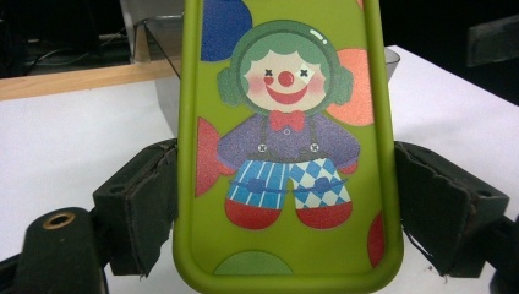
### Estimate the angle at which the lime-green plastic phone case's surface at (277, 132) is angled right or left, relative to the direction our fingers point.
0 degrees

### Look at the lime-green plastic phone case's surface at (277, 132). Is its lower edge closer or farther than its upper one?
closer

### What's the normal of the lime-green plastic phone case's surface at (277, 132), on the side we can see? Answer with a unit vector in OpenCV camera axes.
(0.00, -0.16, -0.99)

